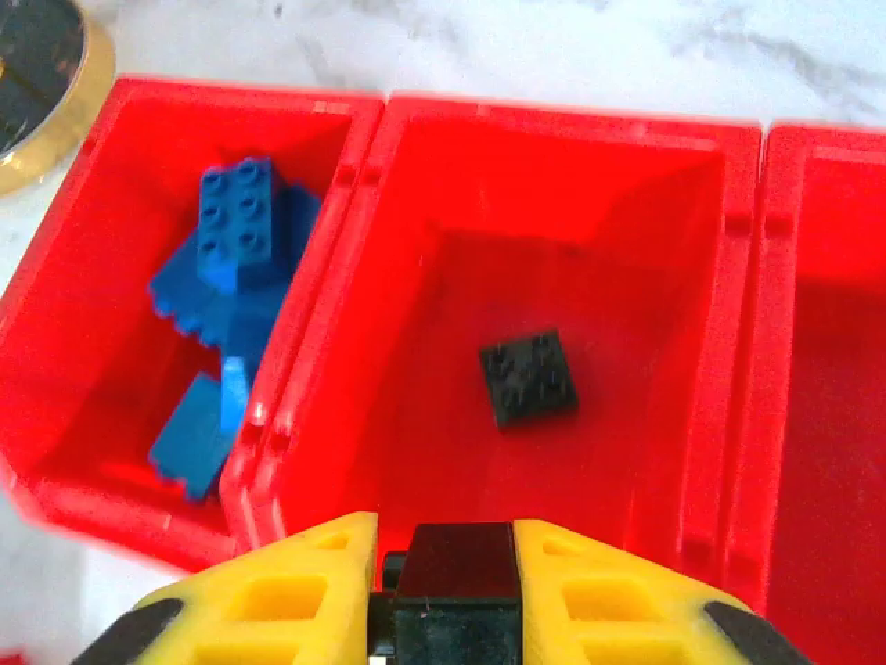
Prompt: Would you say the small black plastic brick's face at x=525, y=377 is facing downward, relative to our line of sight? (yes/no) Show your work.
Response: Normal (right, down, forward): [-0.26, -0.33, -0.91]
Result: no

